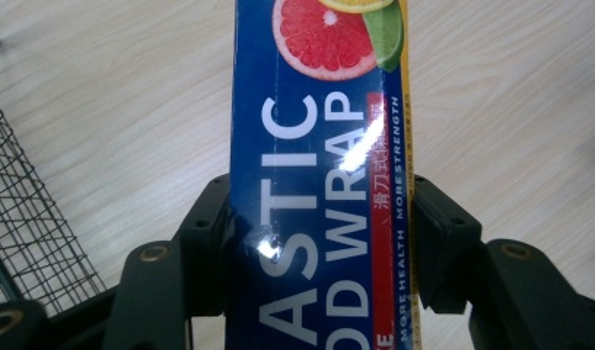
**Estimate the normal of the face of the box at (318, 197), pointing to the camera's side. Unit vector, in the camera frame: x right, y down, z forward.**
x=-0.02, y=-0.15, z=-0.99

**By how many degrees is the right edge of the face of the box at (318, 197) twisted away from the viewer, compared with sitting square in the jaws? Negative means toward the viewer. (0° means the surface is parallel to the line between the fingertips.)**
-3

